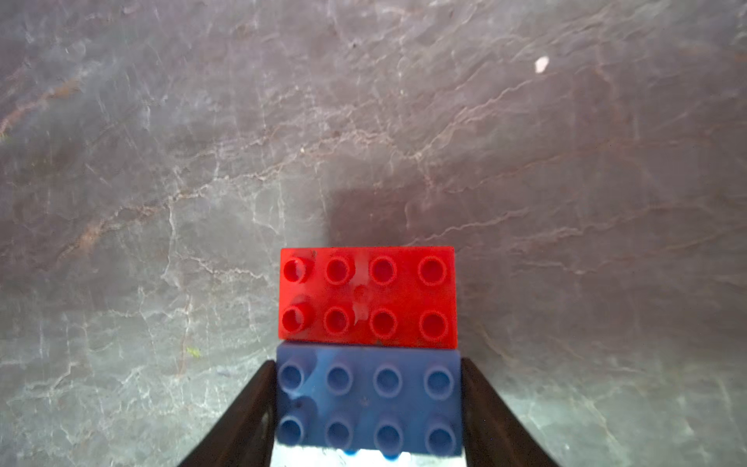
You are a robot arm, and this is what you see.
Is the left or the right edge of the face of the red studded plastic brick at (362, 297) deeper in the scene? the left edge
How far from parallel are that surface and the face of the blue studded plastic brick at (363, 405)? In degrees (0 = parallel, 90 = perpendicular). 5 degrees
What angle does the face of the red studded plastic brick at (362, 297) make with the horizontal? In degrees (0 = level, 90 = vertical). 2 degrees
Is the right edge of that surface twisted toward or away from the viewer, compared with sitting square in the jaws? toward the viewer
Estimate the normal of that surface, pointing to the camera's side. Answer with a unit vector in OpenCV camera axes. (-0.16, -0.11, -0.98)
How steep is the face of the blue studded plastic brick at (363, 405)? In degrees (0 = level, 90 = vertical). 4 degrees
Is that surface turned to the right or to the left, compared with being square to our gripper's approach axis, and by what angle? 7 degrees to the left
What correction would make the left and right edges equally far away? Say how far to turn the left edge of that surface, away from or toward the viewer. turn it 8 degrees toward the viewer
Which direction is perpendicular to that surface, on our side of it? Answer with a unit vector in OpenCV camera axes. (-0.09, -0.07, -0.99)
